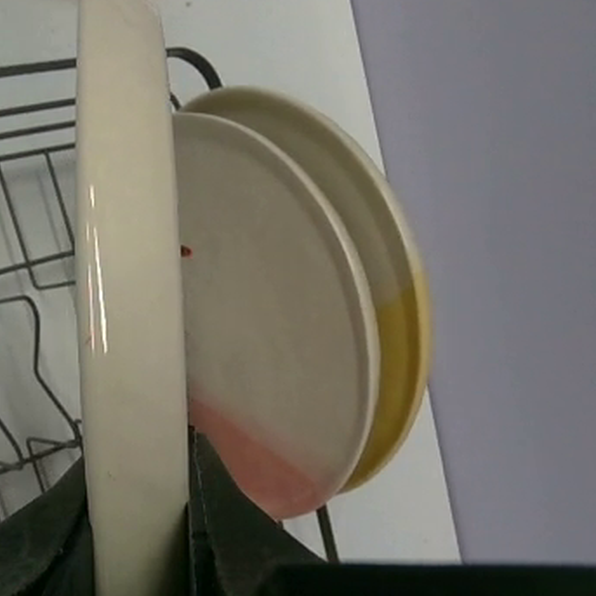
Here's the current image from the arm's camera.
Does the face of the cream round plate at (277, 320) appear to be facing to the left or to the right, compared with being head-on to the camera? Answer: Left.
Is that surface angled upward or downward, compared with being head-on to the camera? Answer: Down.
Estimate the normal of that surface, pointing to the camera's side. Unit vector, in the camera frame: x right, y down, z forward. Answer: [-0.63, 0.20, -0.75]
